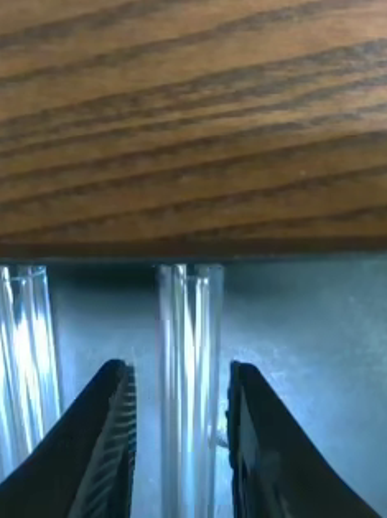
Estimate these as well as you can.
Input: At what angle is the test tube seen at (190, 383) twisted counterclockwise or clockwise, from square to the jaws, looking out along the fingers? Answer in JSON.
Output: {"direction": "clockwise", "degrees": 2}
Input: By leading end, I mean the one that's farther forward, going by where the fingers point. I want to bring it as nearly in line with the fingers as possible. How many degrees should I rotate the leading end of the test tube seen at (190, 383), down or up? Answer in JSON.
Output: {"turn": "down", "degrees": 67}
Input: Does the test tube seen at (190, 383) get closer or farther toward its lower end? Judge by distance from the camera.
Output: farther
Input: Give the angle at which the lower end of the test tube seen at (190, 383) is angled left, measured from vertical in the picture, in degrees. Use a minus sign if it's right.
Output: 1
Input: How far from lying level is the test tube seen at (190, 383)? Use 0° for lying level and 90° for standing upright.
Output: 0 degrees
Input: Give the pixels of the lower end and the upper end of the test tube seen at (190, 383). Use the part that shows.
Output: (186, 517) and (193, 264)
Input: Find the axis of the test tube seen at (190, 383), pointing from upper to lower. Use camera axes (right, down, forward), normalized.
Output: x=-0.03, y=0.97, z=0.25
